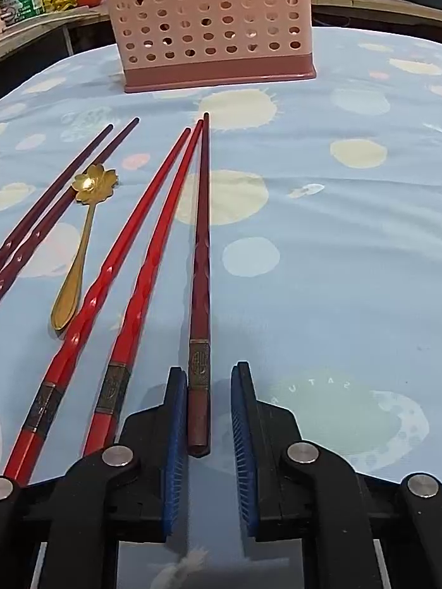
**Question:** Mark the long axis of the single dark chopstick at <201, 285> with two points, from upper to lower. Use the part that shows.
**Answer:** <205, 114> and <198, 457>

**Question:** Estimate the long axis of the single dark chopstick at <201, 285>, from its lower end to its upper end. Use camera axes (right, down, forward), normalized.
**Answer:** (-0.02, -0.75, 0.66)

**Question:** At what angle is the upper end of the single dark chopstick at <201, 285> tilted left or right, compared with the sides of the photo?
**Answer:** 1° right

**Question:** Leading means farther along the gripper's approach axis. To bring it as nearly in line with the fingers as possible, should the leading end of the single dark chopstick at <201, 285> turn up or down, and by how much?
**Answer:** Turn it 33° down

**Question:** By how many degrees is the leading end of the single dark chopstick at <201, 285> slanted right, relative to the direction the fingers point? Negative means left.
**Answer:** 0

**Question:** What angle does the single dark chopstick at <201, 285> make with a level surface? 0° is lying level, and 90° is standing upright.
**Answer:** 0°

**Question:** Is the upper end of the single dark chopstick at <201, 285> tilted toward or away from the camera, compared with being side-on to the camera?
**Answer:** Away from the camera

